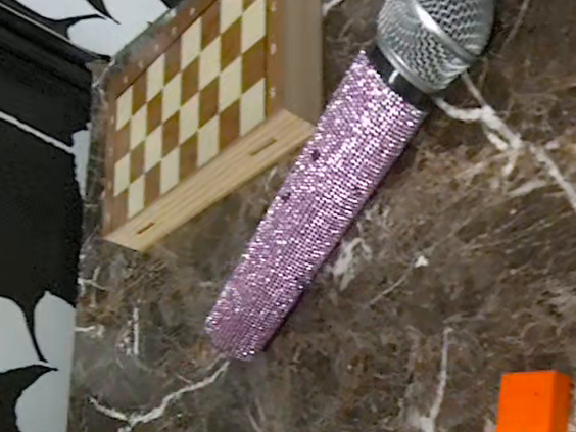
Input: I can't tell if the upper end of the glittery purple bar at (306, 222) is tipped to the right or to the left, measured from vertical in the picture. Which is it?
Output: right
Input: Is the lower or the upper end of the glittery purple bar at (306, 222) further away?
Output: the lower end
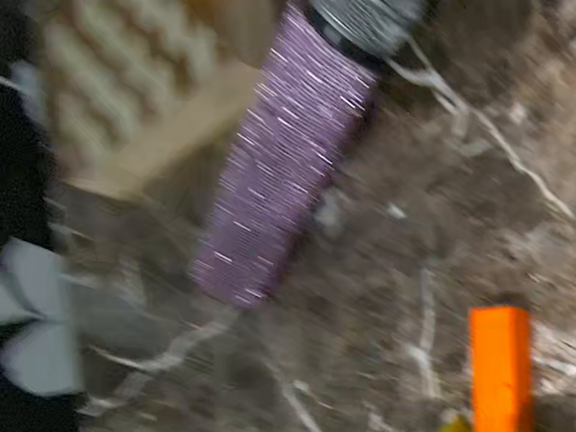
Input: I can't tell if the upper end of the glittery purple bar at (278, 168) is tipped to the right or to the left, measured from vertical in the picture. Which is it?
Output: right
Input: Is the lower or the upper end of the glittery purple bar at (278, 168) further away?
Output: the lower end
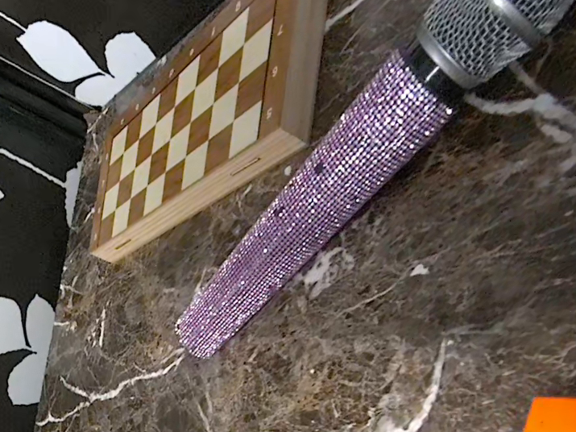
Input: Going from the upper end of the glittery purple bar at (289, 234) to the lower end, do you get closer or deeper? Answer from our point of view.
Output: deeper
